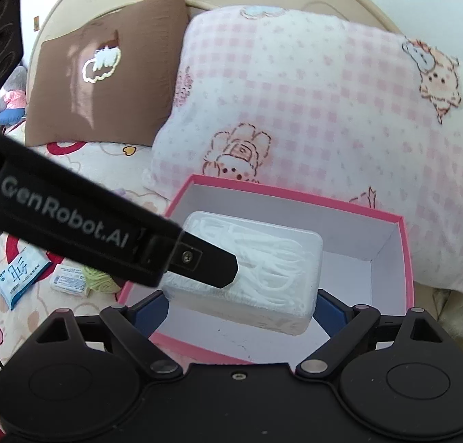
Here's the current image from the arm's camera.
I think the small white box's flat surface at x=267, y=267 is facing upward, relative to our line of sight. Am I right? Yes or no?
Yes

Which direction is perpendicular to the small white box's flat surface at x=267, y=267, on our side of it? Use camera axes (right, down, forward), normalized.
x=-0.12, y=-0.62, z=-0.78

